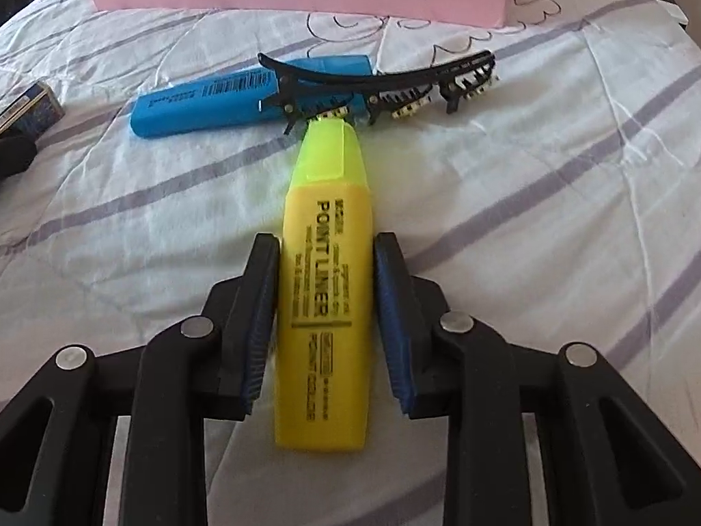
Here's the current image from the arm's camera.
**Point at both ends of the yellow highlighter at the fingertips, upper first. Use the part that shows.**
(329, 118) and (318, 450)

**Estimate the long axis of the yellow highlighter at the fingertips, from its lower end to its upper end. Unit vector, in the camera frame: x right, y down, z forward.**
[0.00, -0.95, 0.32]

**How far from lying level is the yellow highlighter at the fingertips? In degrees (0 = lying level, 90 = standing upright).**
9°

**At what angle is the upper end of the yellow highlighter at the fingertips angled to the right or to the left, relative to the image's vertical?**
right by 2°

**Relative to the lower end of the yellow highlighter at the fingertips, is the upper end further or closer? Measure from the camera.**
further

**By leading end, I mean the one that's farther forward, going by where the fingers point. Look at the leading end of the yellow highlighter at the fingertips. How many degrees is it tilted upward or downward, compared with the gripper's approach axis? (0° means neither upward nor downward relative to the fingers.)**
up by 40°

